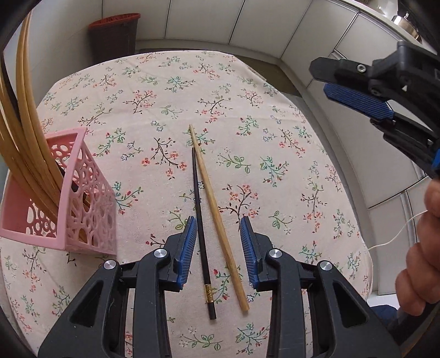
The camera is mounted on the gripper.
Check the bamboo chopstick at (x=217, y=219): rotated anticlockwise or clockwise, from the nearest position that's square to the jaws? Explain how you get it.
Ends: upper (x=190, y=124); lower (x=246, y=311)
Axis, lower to upper (right, down, forward): [-0.28, -0.89, 0.36]
Fingers: [-0.01, -0.26, 0.97]
Result: Anticlockwise.

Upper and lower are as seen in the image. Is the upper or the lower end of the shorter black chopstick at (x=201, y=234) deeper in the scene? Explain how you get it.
Ends: lower (x=213, y=319); upper (x=193, y=147)
Axis, upper to lower (right, down, forward): [0.14, 0.90, -0.42]
Result: Upper.

